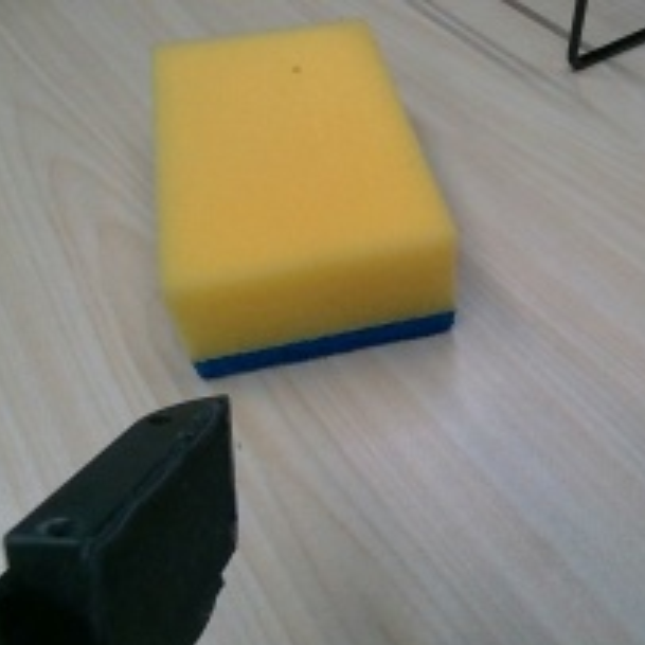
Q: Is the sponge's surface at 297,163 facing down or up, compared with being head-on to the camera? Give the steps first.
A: Normal (right, down, forward): [-0.13, -0.64, -0.76]
Result: up
